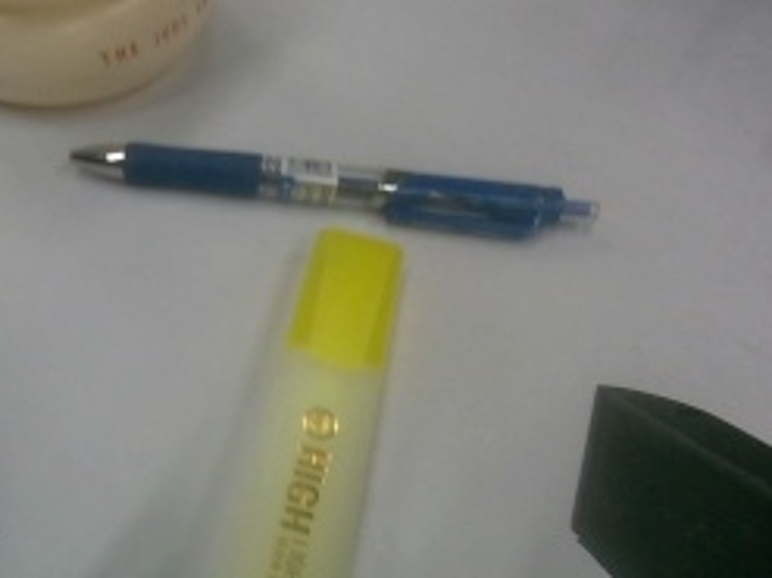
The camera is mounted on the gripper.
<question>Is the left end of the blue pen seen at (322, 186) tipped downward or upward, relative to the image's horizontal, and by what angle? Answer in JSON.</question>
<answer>{"direction": "up", "degrees": 7}</answer>
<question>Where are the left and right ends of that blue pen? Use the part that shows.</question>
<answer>(70, 154) and (594, 221)</answer>
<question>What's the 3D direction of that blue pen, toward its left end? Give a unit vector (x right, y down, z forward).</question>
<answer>(-0.96, -0.14, -0.22)</answer>
